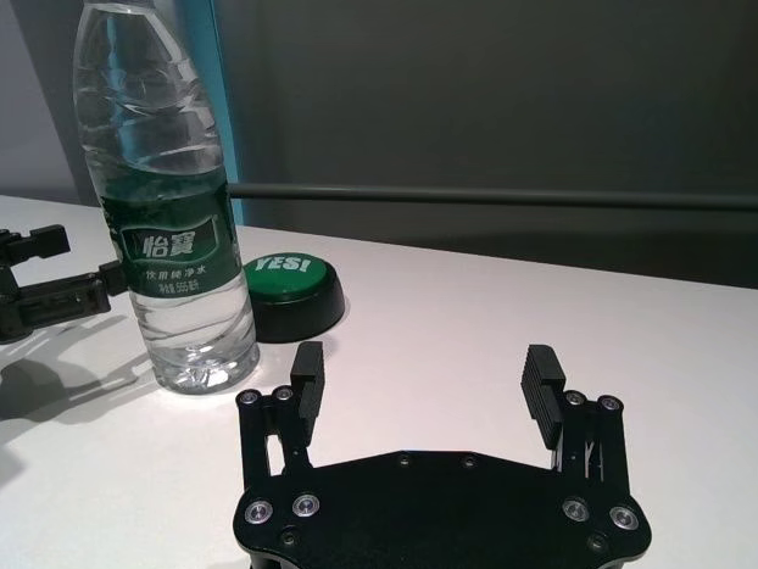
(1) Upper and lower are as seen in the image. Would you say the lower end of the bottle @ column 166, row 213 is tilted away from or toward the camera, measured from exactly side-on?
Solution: away
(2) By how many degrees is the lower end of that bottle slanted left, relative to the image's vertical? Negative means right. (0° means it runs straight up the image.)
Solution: -13
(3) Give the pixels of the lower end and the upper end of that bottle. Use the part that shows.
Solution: column 209, row 391 and column 116, row 0
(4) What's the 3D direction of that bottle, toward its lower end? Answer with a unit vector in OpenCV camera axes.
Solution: x=0.01, y=0.88, z=0.47
